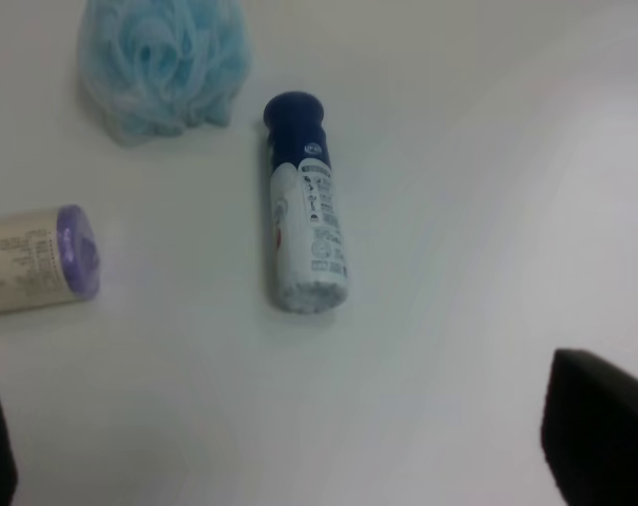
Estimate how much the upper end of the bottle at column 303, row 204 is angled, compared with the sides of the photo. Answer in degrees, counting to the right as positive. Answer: -6
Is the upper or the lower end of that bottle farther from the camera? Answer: the upper end
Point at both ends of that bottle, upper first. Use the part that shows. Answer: column 290, row 92 and column 314, row 313
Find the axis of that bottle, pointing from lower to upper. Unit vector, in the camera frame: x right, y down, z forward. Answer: [-0.10, -0.84, 0.54]
